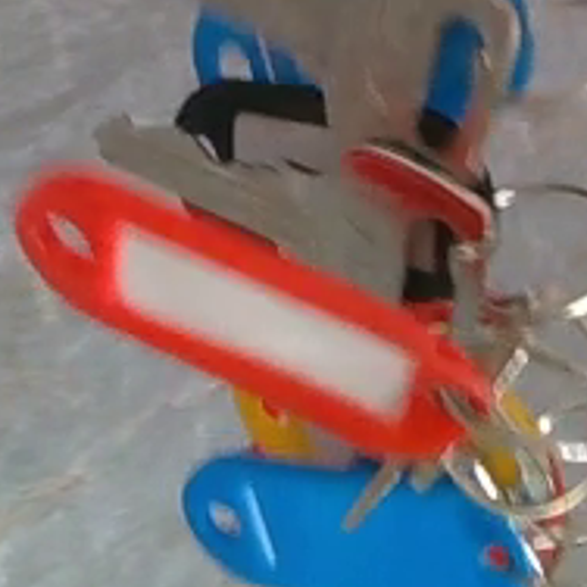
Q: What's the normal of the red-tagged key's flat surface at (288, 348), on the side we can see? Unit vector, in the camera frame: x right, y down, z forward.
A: (0.03, 0.46, -0.89)
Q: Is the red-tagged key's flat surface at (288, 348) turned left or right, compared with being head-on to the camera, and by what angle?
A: Right by 2 degrees.
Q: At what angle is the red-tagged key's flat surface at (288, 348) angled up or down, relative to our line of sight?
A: Down by 29 degrees.
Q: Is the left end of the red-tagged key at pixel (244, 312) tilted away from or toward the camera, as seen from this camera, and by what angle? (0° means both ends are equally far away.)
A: Toward by 12 degrees.
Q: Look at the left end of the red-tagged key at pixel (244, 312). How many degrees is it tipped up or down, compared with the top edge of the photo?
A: Up by 26 degrees.
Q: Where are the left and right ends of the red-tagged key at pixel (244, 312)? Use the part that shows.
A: (21, 202) and (477, 426)
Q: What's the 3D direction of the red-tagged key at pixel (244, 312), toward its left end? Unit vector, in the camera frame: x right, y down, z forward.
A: (-0.88, -0.42, -0.23)
